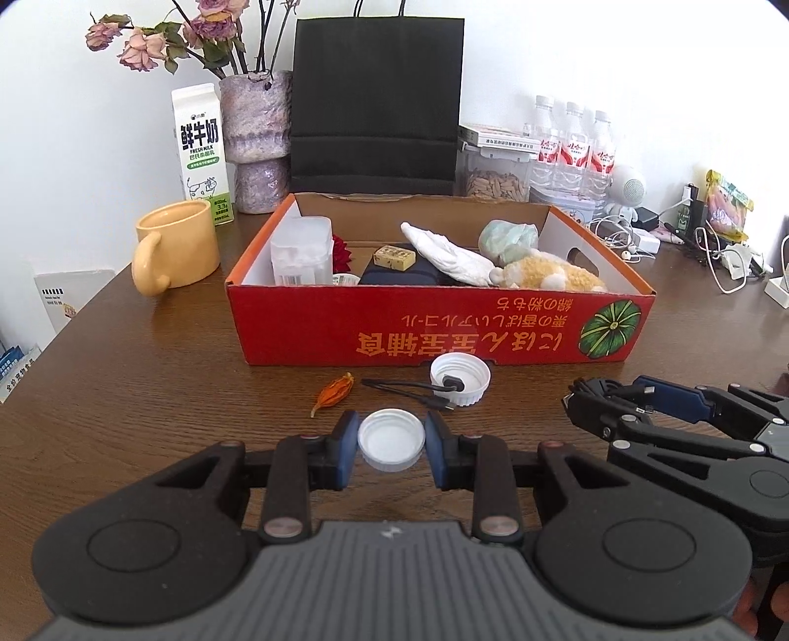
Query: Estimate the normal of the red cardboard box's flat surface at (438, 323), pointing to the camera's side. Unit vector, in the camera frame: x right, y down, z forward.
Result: x=0.05, y=0.60, z=-0.80
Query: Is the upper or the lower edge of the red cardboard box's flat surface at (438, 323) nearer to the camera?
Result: Upper.
